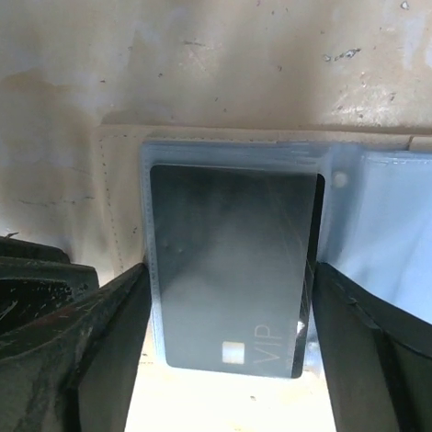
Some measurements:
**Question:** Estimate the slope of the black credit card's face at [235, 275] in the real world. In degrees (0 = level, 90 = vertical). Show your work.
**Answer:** Normal (right, down, forward): (-0.11, 0.43, -0.90)
Up: (-0.06, 0.43, -0.90)
Result: 3 degrees

